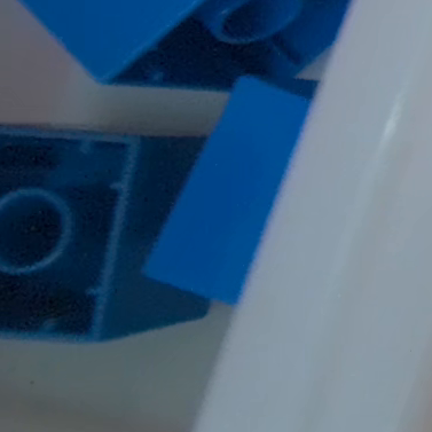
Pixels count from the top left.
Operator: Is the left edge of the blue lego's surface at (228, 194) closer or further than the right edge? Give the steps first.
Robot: Normal (right, down, forward): [-0.64, 0.01, -0.76]
Result: further
